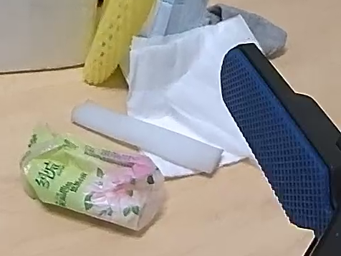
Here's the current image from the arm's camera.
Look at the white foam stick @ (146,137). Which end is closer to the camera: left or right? The right end.
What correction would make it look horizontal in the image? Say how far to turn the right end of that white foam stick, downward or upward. Turn it upward by 21 degrees.
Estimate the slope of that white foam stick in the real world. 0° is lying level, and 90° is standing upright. 0 degrees.
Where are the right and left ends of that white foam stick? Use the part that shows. (218,162) and (74,108)
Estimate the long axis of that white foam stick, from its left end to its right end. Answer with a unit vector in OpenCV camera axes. [0.92, 0.36, -0.17]
